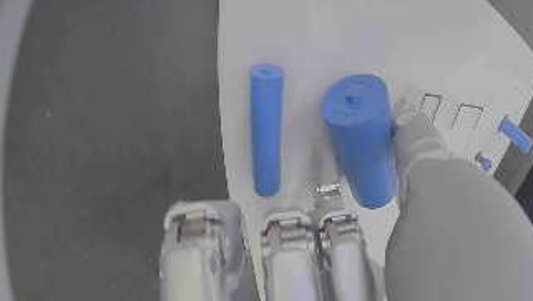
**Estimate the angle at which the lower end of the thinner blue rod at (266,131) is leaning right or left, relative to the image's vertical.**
1° left

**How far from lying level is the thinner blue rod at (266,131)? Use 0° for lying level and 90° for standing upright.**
3°

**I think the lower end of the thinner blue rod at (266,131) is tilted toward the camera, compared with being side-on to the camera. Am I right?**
no

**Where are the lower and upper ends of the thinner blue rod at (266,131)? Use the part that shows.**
(267,195) and (269,65)

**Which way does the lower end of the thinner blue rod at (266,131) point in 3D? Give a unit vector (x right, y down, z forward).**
x=0.01, y=0.83, z=0.55

